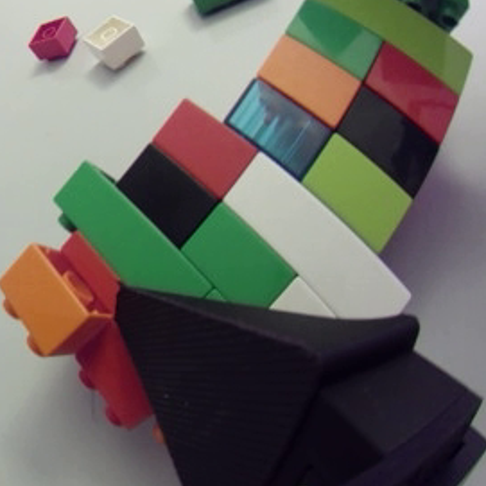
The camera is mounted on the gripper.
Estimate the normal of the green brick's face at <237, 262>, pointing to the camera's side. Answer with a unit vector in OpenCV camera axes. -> x=-0.16, y=-0.15, z=-0.98
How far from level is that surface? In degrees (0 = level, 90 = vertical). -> 19 degrees
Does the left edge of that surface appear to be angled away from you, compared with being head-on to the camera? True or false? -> True
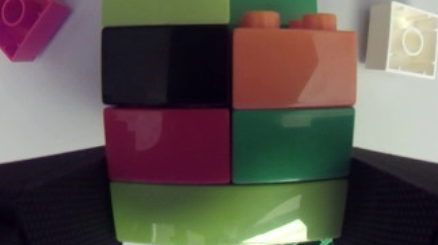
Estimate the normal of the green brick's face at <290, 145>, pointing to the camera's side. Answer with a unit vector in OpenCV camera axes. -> x=0.03, y=0.22, z=-0.98
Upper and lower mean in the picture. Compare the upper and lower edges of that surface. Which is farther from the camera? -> The lower edge
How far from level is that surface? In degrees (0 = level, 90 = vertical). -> 2 degrees
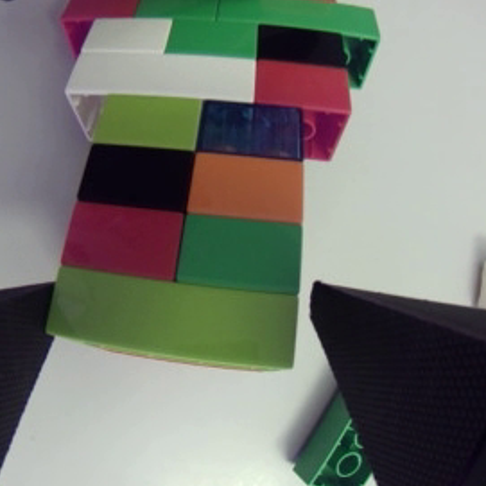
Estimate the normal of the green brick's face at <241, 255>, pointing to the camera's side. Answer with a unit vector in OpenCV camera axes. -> x=0.07, y=-0.32, z=-0.95
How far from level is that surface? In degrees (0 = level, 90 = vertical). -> 19 degrees
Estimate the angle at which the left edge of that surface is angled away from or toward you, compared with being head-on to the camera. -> Toward me by 4 degrees
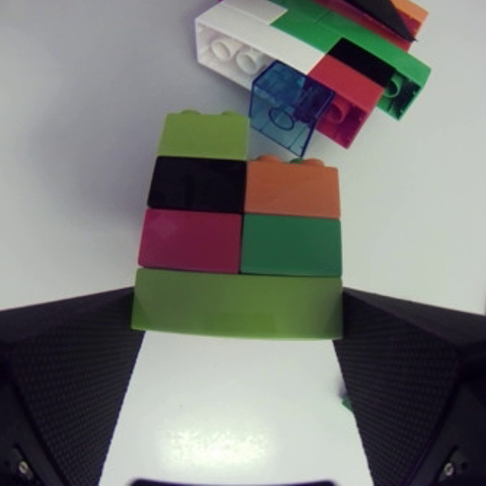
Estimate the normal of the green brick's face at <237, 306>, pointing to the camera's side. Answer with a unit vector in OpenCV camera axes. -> x=0.04, y=-0.24, z=-0.97
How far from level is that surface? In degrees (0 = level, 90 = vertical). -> 15 degrees
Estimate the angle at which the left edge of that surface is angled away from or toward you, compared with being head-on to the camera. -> Toward me by 1 degree
